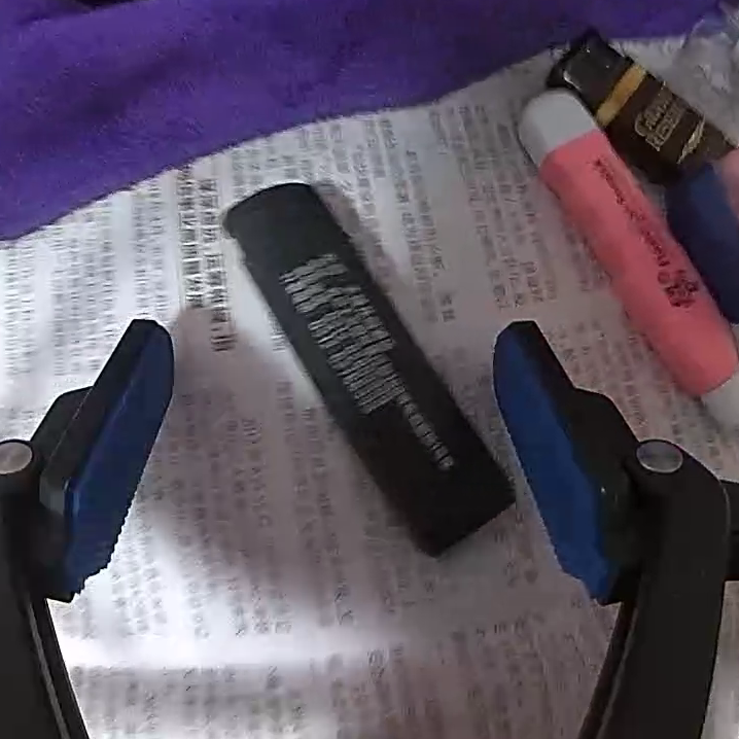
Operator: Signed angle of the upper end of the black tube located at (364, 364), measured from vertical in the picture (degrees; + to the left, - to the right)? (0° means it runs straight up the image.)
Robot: 31
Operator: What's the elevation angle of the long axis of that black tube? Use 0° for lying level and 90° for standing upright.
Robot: 0°
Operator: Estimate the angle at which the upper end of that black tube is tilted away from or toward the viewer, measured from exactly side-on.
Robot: 7° away from the viewer
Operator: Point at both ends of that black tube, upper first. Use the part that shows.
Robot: (260, 189) and (472, 535)
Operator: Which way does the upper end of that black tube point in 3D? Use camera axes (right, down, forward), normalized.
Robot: x=-0.51, y=-0.85, z=0.10
